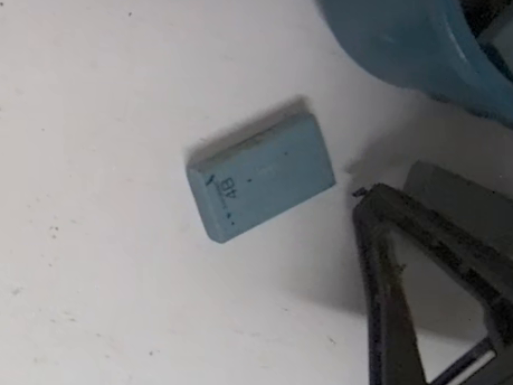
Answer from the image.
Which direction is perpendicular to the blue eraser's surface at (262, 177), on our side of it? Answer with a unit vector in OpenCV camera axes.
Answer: (0.53, 0.13, -0.84)
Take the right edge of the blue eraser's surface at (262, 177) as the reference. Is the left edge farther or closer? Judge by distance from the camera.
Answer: Closer.
